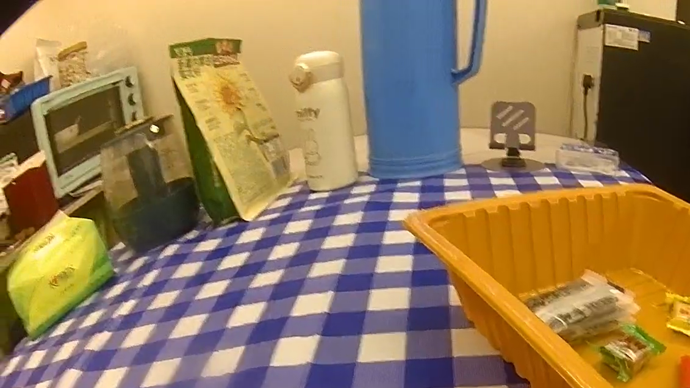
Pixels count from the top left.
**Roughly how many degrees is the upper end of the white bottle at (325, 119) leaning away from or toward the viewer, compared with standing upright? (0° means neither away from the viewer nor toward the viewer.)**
1 degree away from the viewer

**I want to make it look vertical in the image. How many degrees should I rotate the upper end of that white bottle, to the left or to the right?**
Turn it 7 degrees to the right

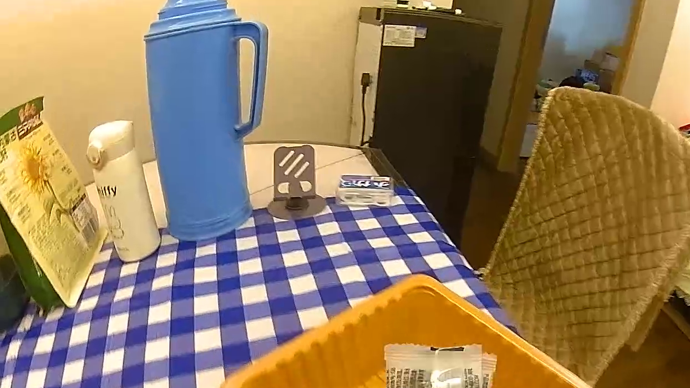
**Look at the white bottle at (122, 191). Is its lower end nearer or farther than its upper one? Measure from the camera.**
Farther

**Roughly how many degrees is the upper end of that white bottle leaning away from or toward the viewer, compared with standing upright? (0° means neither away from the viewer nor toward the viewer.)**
0 degrees

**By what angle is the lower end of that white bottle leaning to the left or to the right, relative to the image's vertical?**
13 degrees to the right

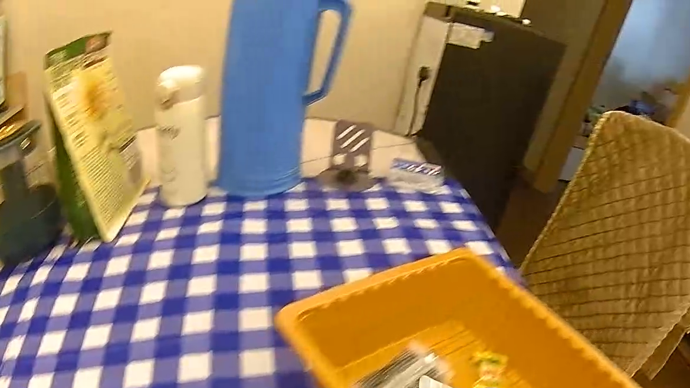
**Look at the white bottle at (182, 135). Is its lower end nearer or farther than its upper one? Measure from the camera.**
Farther

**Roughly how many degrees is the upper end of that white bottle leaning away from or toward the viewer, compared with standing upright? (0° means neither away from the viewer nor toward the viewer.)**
1 degree away from the viewer

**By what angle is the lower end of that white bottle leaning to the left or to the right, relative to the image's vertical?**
1 degree to the right

